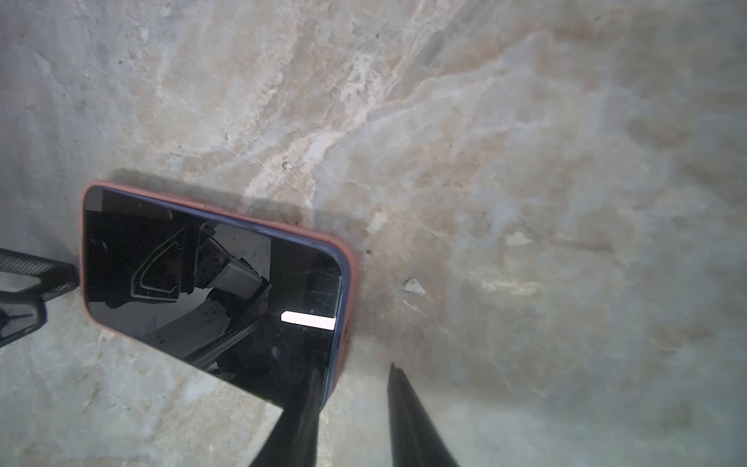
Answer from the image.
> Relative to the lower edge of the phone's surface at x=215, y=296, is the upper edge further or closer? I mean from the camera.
closer
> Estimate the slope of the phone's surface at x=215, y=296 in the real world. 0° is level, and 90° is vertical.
1 deg
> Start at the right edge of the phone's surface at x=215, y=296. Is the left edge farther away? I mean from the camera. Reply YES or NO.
YES
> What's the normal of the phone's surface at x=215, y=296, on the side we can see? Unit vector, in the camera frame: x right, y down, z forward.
(-0.17, 0.14, -0.97)
